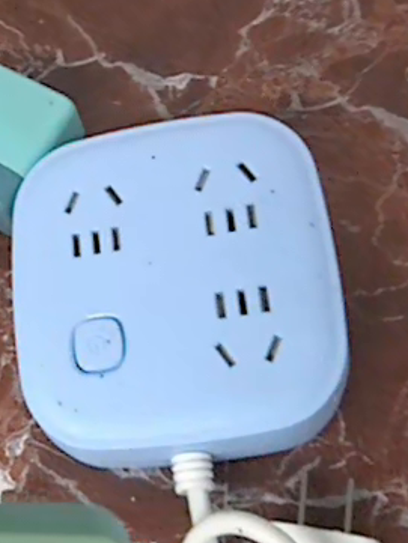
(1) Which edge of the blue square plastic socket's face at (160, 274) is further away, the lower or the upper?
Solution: Upper
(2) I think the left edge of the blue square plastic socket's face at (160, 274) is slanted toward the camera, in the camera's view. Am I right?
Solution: Nope
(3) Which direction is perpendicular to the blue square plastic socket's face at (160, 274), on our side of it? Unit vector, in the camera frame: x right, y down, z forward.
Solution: x=-0.11, y=-0.35, z=-0.93
